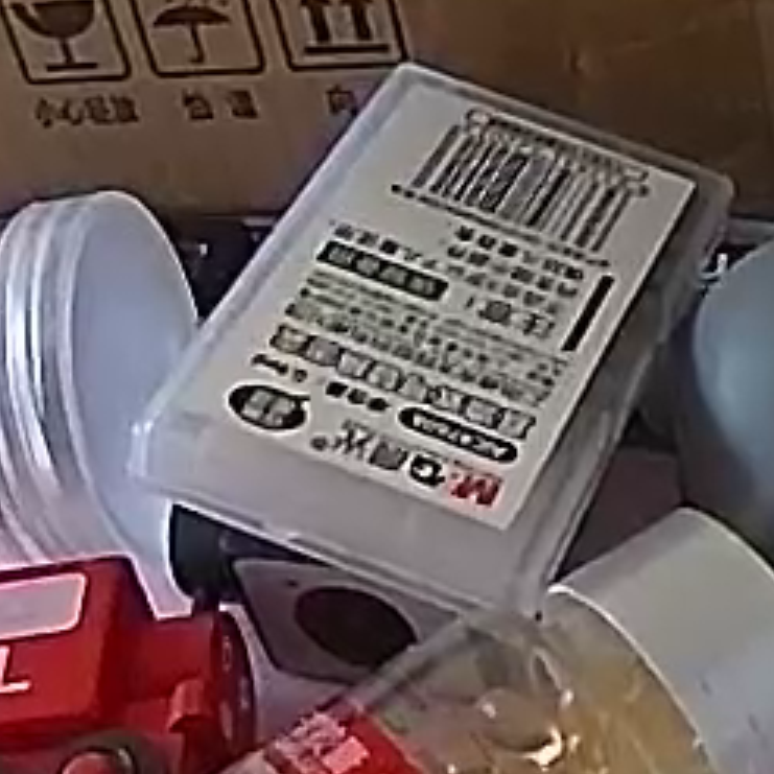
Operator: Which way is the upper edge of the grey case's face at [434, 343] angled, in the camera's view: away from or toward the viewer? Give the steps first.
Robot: Normal (right, down, forward): [0.10, -0.72, -0.68]
Result: away
